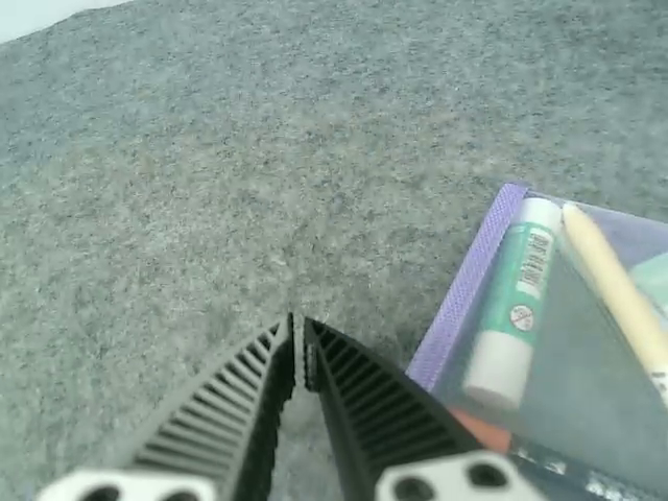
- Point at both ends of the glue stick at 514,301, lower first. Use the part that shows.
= 486,404 and 543,198
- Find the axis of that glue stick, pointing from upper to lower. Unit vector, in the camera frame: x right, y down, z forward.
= [-0.39, 0.83, -0.40]
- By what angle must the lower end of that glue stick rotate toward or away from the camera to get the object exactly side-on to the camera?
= turn it 27° away from the camera
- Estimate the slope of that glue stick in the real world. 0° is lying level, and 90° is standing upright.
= 2°
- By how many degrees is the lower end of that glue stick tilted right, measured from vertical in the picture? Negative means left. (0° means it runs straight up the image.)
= -15
